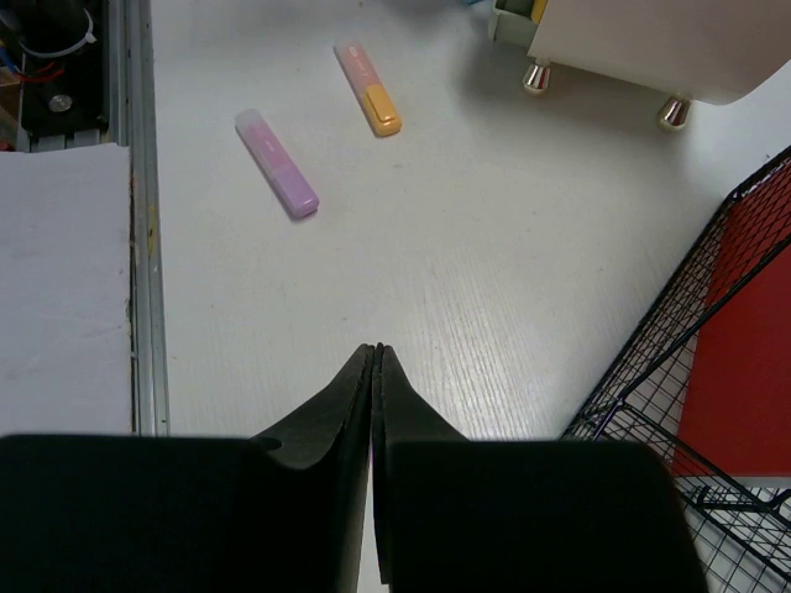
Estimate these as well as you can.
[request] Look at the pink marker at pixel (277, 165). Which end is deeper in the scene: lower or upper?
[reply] the upper end
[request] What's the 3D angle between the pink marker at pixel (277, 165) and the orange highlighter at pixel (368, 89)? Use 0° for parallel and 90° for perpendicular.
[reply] 11 deg
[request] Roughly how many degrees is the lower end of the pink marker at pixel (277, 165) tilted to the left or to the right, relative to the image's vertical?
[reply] to the right by 34 deg
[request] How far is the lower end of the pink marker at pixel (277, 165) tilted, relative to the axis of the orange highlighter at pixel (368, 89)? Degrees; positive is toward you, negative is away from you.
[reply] 0
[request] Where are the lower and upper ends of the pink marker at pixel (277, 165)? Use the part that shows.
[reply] (310, 214) and (241, 112)
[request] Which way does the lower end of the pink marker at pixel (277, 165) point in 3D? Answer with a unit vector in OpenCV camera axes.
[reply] x=0.54, y=0.77, z=-0.34
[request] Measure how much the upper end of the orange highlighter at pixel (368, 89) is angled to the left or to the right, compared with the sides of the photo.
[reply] to the left by 27 deg
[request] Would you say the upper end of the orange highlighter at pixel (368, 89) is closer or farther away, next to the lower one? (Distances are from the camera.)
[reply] farther away
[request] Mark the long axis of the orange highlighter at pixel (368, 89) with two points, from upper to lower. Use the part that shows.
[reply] (343, 40) and (391, 135)
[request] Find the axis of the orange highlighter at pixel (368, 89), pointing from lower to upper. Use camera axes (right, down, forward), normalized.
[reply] x=-0.38, y=-0.86, z=0.35
